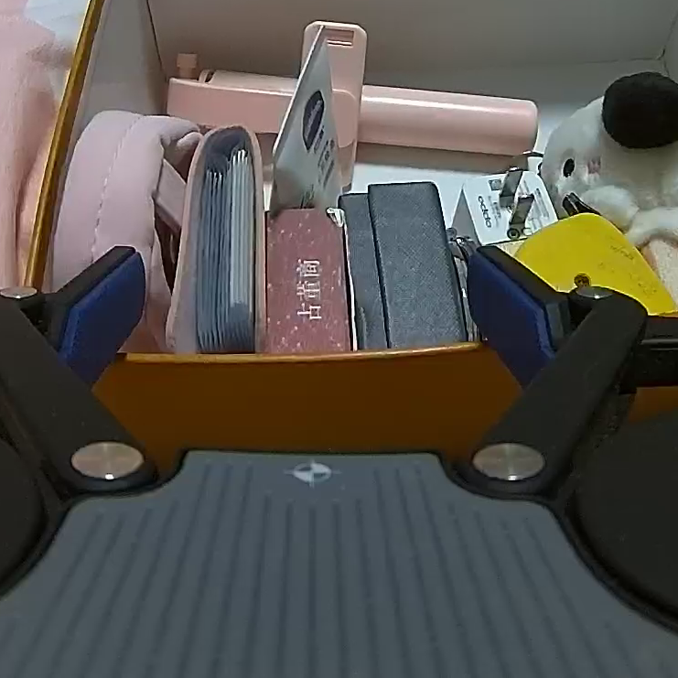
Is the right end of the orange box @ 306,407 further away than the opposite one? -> Yes.
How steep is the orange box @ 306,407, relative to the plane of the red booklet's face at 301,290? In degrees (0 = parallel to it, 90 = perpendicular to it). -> 1°.
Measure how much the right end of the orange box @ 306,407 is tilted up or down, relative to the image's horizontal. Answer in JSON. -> {"direction": "down", "degrees": 2}
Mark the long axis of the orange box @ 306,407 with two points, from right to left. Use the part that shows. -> 516,403 and 95,391
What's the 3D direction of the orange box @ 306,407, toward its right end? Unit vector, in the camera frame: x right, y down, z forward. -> x=0.98, y=0.04, z=0.21
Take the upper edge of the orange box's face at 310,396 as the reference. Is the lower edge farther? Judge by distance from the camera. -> Yes.
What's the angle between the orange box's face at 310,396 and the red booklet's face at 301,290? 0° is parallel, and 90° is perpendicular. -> 84°.
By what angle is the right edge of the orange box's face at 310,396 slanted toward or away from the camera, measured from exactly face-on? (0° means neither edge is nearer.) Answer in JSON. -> {"direction": "away", "degrees": 6}
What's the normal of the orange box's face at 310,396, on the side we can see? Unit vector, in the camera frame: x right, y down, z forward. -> x=0.08, y=0.85, z=-0.51
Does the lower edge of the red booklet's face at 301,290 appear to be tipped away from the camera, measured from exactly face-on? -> No.
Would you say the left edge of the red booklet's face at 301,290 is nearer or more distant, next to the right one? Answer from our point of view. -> Nearer.
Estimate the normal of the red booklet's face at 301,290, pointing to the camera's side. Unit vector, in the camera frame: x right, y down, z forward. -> x=0.18, y=-0.43, z=-0.88
